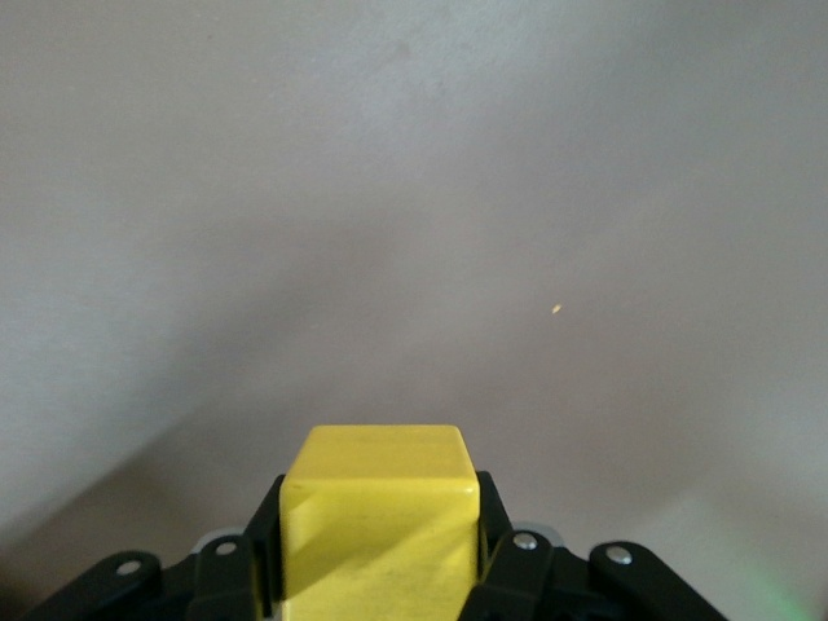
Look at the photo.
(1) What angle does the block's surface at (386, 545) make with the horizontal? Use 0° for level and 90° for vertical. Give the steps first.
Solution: Normal (right, down, forward): [0.03, 0.07, -1.00]
Up: [0.14, 0.29, -0.95]
Result: 14 degrees
